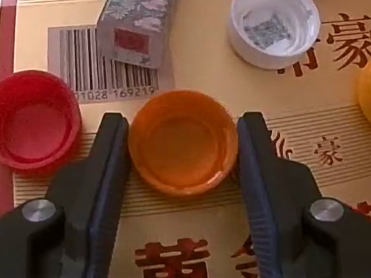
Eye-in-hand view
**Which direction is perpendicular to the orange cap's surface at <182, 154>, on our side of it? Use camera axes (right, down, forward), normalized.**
[0.03, 0.06, -1.00]

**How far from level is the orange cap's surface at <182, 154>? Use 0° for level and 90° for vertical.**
23°

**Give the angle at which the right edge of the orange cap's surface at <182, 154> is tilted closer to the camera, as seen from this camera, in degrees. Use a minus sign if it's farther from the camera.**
-1

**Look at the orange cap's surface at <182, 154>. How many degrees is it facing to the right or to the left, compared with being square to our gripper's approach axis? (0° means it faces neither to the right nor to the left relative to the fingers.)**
1° right

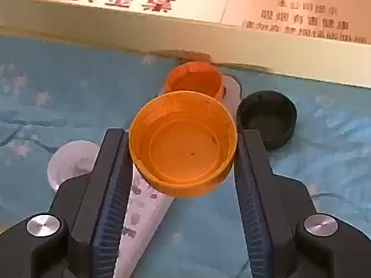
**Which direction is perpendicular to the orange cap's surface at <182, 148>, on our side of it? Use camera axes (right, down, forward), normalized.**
[-0.14, -0.25, -0.96]

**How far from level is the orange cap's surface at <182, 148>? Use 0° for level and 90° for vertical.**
17°

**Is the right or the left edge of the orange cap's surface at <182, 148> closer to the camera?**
right

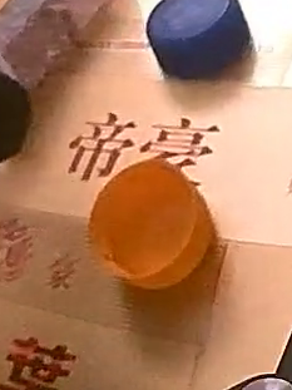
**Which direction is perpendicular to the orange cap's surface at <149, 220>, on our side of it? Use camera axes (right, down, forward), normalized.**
[-0.48, -0.23, -0.85]

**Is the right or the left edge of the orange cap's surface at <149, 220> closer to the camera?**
right

